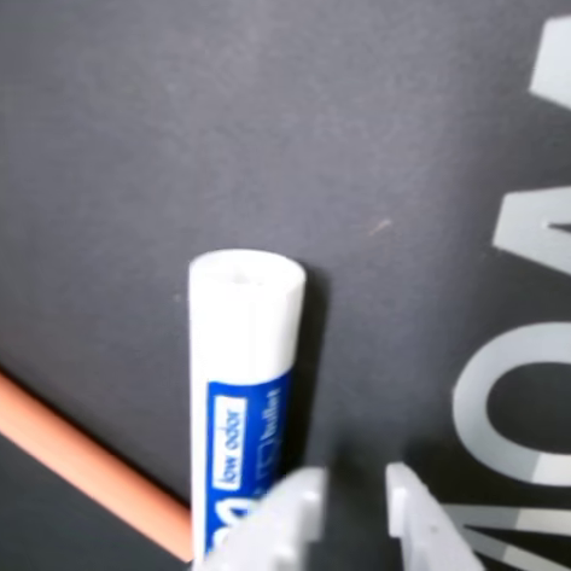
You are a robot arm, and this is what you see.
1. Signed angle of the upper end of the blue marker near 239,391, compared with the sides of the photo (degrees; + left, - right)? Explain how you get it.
Ends: upper 250,250; lower 226,559
Result: -4
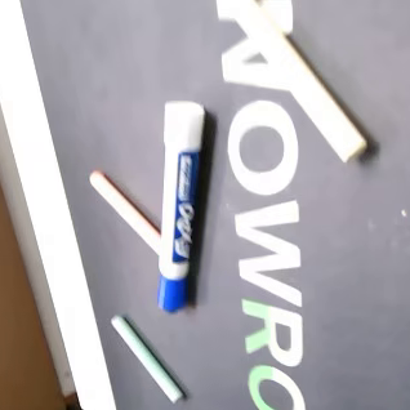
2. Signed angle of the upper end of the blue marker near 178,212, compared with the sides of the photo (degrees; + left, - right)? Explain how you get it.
Ends: upper 186,101; lower 171,311
Result: -4
